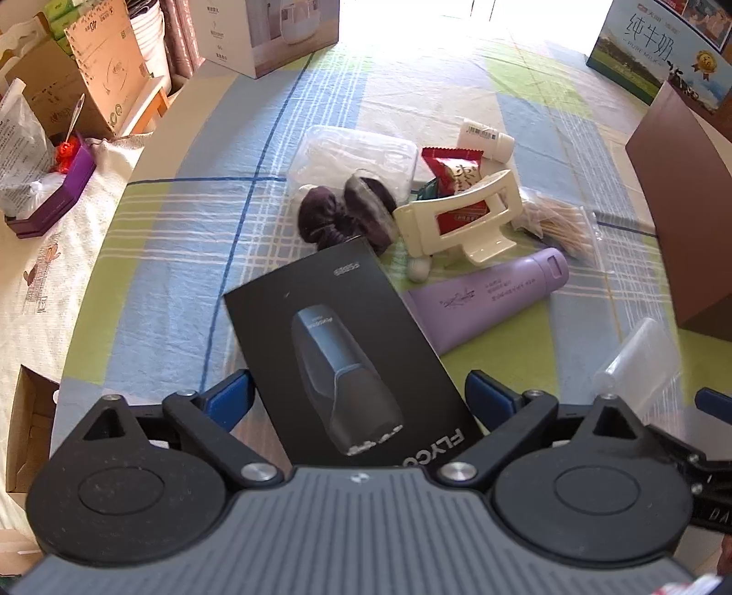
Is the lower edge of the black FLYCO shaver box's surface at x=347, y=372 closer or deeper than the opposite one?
closer
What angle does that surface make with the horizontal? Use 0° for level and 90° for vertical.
2 degrees
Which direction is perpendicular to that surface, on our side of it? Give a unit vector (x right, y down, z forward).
x=0.06, y=-0.43, z=-0.90
